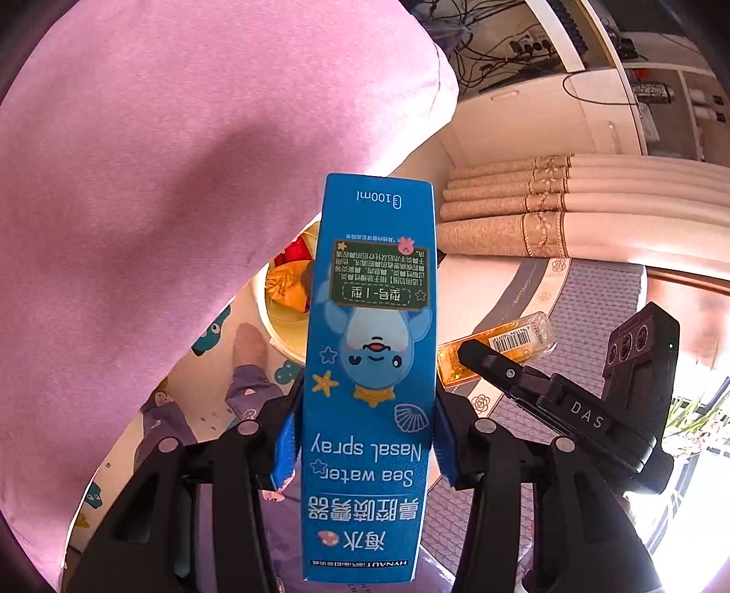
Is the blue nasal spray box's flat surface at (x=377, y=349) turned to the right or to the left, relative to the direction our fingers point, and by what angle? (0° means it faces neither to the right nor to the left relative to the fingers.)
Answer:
6° to the right
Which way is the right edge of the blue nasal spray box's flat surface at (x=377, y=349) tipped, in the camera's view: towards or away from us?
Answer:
Away from us
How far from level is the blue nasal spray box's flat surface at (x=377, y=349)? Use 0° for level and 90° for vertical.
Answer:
40°
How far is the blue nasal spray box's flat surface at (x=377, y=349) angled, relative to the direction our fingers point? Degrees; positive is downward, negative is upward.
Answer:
-28
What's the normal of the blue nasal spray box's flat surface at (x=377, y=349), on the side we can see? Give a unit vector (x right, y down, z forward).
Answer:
x=0.10, y=-0.24, z=-0.97
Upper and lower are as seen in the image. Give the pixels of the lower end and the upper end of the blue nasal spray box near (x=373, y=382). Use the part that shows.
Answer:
(x=360, y=585) and (x=383, y=174)
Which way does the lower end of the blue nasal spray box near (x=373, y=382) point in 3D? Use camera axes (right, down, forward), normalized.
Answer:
x=-0.06, y=0.96, z=-0.26
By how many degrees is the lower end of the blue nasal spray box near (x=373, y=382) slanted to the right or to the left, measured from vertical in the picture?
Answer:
3° to the left
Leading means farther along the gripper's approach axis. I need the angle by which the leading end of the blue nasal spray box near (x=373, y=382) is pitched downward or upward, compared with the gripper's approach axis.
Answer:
61° upward
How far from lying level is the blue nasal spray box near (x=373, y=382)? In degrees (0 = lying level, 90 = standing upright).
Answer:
23°
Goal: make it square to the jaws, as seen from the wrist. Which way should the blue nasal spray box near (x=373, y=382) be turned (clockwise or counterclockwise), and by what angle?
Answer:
Turn it 3° counterclockwise
